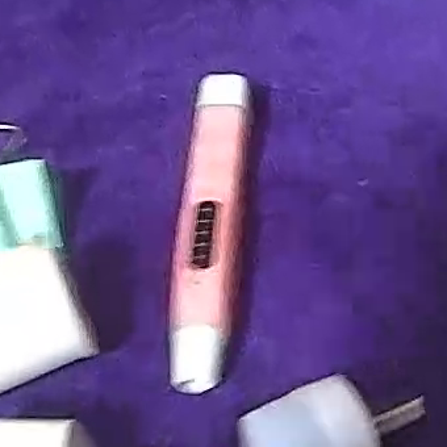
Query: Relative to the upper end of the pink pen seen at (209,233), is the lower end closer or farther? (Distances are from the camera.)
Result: Closer.
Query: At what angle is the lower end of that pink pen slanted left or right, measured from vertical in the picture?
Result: Left by 5 deg.
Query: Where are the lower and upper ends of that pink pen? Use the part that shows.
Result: (196,394) and (226,73)
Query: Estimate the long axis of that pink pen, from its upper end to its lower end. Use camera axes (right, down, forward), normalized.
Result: x=-0.07, y=0.83, z=-0.56
